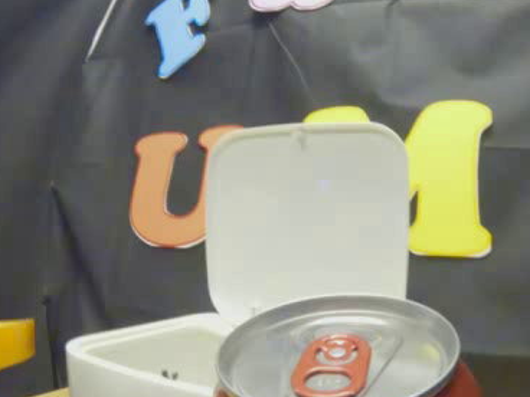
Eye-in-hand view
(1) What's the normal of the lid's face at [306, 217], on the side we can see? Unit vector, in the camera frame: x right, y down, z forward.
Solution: [-0.48, -0.04, -0.87]
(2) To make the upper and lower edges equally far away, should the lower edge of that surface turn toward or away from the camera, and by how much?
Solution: 0°.
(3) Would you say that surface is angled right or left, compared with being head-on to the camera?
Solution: Left.
